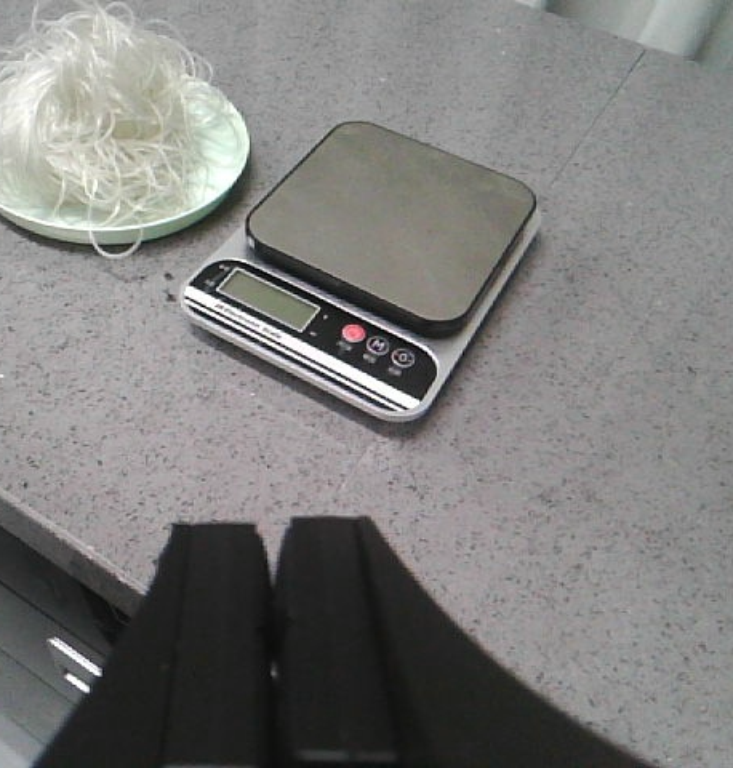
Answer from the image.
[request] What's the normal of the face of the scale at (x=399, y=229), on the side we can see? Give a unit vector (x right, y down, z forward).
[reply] x=0.18, y=-0.61, z=-0.77
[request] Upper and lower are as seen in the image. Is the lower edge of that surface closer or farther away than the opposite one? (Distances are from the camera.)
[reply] closer
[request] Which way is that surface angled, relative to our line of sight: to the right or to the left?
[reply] right
